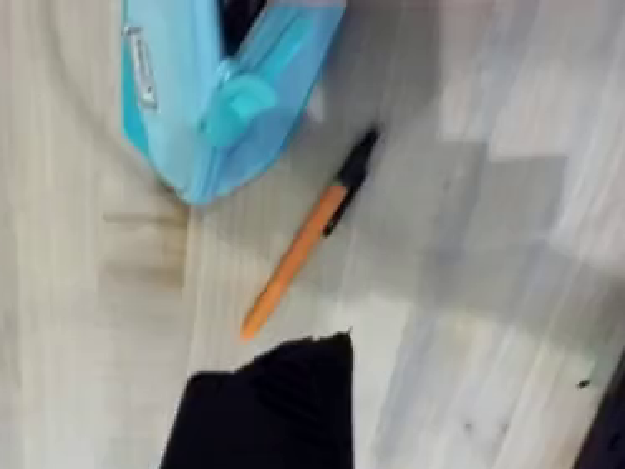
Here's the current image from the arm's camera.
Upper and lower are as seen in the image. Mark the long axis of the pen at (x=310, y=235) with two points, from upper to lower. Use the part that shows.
(x=381, y=130) and (x=242, y=338)

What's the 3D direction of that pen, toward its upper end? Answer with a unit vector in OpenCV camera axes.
[0.54, -0.79, -0.29]

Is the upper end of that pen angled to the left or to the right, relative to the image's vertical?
To the right.

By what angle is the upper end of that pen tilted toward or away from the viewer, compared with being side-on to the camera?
18 degrees toward the viewer.

